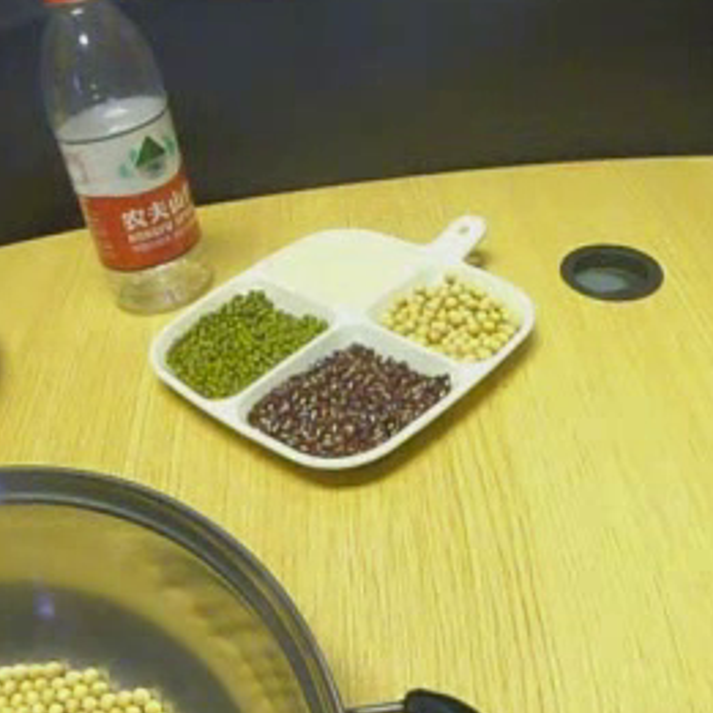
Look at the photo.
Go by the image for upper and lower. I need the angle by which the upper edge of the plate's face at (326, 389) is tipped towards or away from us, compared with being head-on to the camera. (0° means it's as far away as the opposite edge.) Away by 47°.
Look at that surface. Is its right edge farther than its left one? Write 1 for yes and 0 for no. 0
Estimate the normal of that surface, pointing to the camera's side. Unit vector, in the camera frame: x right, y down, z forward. [-0.18, -0.74, -0.65]
